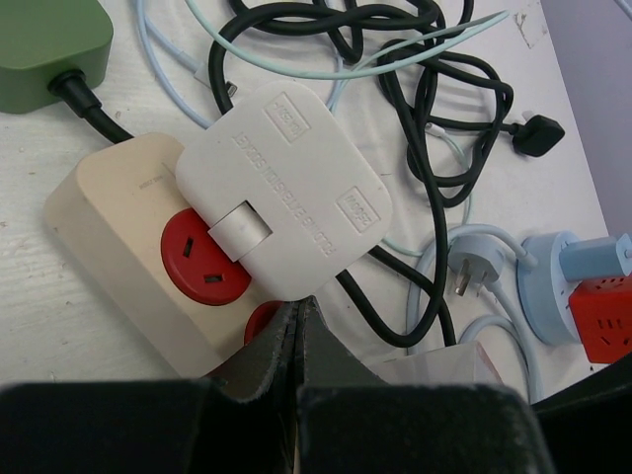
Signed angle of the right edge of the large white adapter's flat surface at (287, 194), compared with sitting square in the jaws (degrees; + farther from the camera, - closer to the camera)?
0

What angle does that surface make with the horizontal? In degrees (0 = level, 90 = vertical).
42°.

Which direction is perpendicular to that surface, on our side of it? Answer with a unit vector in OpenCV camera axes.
x=-0.01, y=0.18, z=-0.98

